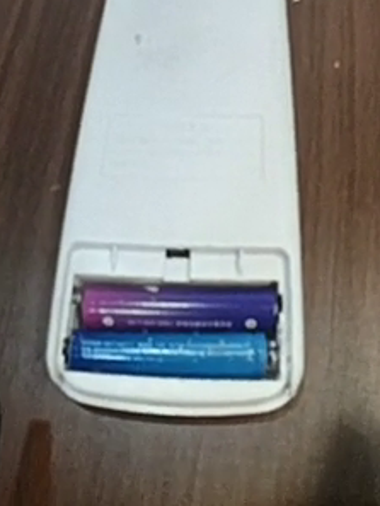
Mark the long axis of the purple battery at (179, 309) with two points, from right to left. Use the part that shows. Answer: (280, 309) and (79, 305)
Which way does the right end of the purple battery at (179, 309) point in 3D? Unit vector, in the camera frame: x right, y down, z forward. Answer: x=1.00, y=0.01, z=-0.09
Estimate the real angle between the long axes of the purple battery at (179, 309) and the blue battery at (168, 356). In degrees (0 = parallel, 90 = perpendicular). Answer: 2°
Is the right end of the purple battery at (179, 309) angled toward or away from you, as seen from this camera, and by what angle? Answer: toward by 6°
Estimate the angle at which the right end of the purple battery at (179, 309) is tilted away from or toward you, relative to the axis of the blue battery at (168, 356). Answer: toward by 2°
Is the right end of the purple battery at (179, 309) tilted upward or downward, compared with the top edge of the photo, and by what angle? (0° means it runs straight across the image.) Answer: down by 1°
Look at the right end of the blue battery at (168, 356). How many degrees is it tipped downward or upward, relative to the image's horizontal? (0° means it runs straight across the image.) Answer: down by 2°
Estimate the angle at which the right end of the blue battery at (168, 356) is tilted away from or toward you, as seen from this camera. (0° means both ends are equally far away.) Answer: toward by 5°
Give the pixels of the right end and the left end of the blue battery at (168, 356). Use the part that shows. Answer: (269, 357) and (67, 350)
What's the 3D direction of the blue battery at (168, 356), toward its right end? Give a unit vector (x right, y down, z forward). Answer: x=1.00, y=0.02, z=-0.05
